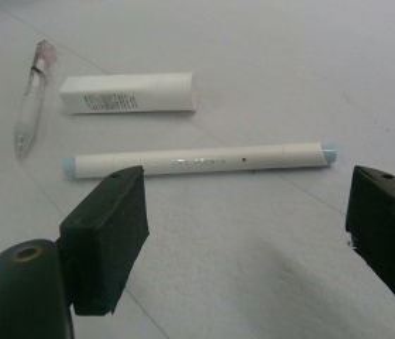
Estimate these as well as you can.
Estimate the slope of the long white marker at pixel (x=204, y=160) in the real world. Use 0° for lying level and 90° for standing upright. 1 degree
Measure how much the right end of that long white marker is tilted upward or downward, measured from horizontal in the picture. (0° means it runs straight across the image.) up by 2 degrees
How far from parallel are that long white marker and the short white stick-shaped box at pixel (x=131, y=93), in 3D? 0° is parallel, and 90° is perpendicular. 5 degrees
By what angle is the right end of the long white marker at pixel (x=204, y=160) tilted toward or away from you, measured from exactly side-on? toward by 5 degrees
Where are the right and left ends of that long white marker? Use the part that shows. (x=336, y=155) and (x=66, y=165)
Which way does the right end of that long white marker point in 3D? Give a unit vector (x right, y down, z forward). [0.99, -0.04, -0.10]
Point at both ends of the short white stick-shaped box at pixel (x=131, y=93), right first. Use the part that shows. (x=196, y=91) and (x=60, y=97)
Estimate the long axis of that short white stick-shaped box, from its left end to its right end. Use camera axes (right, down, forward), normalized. [0.98, -0.01, -0.18]
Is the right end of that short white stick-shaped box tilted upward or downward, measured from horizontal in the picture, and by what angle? up by 2 degrees
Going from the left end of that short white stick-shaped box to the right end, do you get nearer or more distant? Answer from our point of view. nearer
